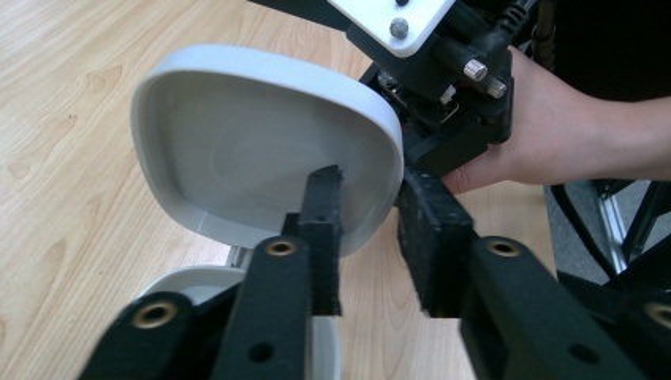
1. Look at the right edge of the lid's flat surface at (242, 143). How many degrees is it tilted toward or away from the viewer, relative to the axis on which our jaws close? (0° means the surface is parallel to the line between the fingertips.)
toward the viewer by 3 degrees
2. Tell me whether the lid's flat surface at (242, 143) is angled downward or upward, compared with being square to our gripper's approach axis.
downward
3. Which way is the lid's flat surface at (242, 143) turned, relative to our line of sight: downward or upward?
downward
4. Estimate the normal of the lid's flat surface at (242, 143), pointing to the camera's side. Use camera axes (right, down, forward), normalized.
x=-0.06, y=0.74, z=-0.67
